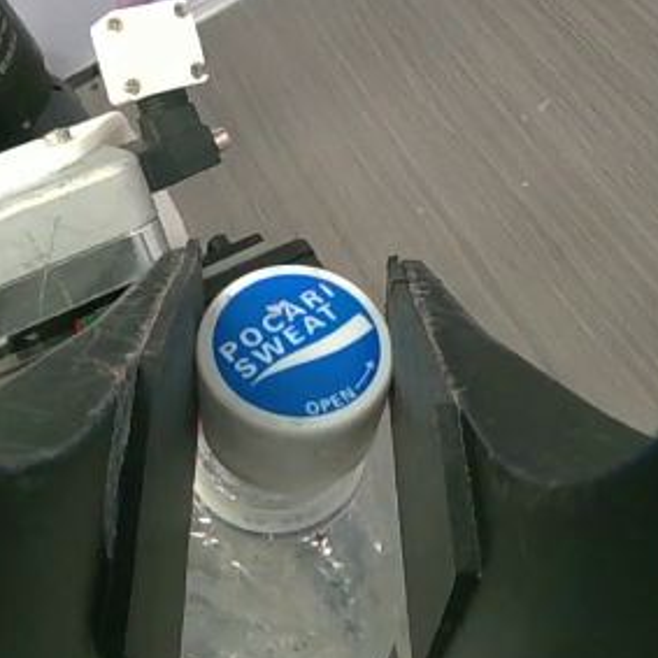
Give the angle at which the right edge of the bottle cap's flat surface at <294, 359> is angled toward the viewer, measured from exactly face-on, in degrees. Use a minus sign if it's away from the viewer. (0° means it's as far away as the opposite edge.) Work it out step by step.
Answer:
Normal (right, down, forward): (0.12, -0.57, -0.82)
Result: -6
